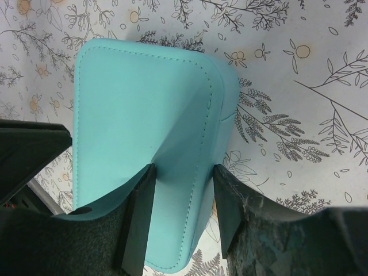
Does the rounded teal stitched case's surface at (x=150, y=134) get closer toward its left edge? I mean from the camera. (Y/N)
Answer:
N
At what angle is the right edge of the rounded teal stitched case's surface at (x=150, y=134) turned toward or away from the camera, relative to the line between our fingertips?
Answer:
toward by 21°
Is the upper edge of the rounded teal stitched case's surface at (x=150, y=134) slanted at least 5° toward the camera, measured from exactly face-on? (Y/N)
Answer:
Y
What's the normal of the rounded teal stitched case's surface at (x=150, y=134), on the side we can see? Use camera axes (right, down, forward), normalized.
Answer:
(-0.38, 0.22, -0.90)
